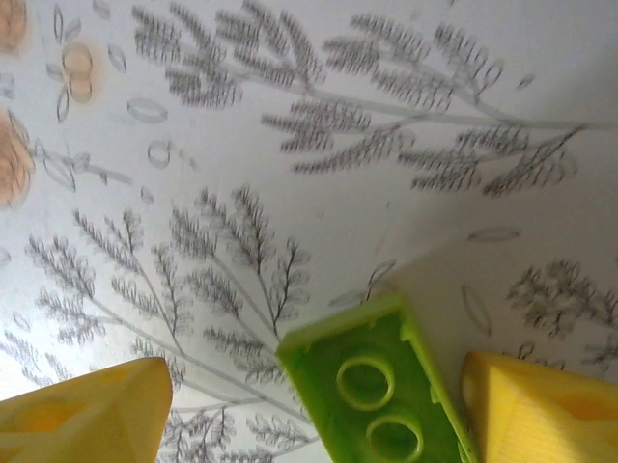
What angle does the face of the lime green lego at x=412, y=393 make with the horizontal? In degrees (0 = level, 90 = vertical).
3 degrees
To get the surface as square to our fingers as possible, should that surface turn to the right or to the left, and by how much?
turn it 9 degrees right
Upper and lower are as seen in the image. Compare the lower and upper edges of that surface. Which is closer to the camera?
upper
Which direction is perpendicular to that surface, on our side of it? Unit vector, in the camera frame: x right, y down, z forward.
(-0.15, 0.20, -0.97)
